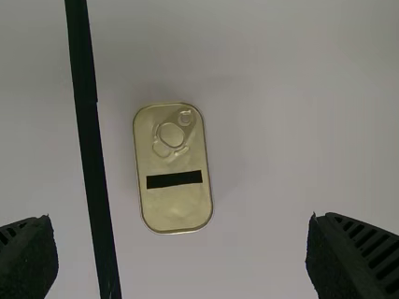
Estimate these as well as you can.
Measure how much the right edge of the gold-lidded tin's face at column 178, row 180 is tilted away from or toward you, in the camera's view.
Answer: Away by 2 degrees
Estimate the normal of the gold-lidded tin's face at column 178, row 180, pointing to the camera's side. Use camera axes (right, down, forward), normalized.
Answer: [0.09, -0.18, -0.98]
